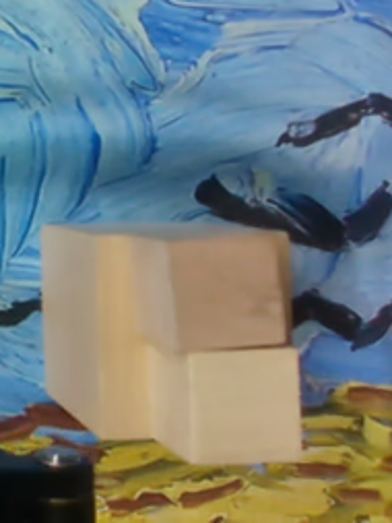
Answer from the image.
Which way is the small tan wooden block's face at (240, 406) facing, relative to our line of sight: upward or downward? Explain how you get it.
Normal (right, down, forward): [0.41, 0.19, -0.89]
Result: downward

